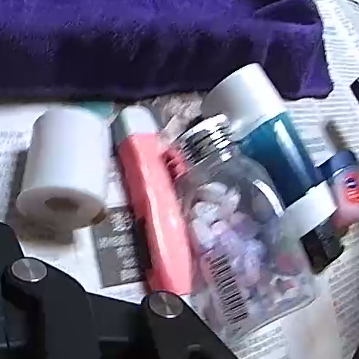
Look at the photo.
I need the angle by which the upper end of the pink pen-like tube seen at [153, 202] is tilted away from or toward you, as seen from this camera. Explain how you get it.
Ends: upper [126, 107]; lower [174, 298]
Axis, lower to upper (right, down, forward): x=-0.31, y=-0.90, z=0.30
Result: 16° away

